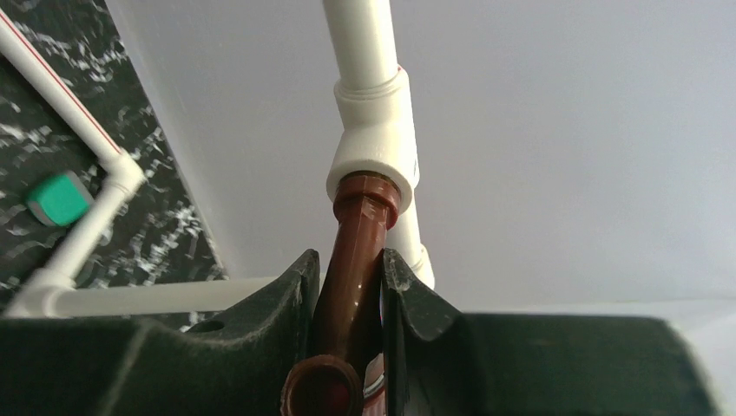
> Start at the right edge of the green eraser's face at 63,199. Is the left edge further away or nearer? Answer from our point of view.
Nearer.
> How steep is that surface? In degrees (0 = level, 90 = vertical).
5 degrees.
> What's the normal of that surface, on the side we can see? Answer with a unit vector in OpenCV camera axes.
x=0.97, y=-0.07, z=-0.23
